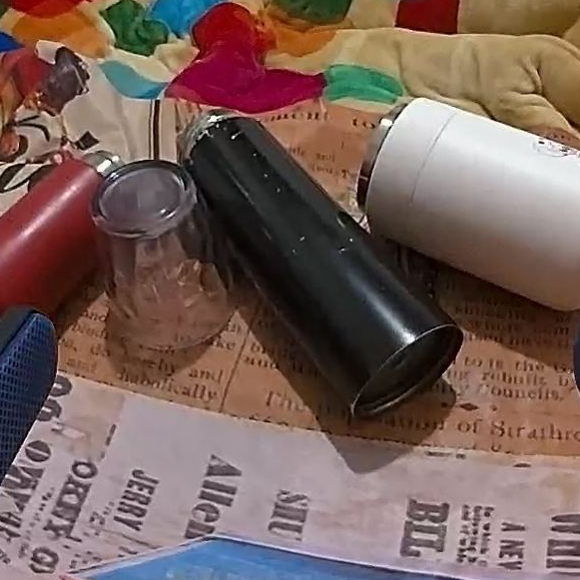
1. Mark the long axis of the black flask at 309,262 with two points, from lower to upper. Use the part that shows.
422,394 and 198,127
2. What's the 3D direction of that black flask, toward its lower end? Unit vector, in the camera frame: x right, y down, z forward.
[0.51, 0.66, -0.55]
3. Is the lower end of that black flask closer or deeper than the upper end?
closer
